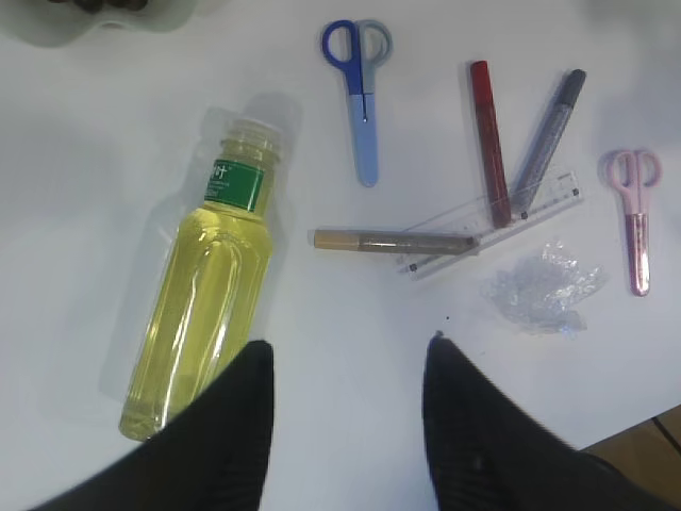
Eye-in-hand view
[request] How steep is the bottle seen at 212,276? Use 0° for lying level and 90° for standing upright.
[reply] 3°.
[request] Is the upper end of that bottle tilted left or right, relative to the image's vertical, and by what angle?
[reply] 19° right.
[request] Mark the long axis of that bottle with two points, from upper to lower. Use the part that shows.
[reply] 263,125 and 156,444
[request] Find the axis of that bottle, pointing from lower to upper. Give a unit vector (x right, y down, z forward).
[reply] [0.28, -0.95, 0.12]
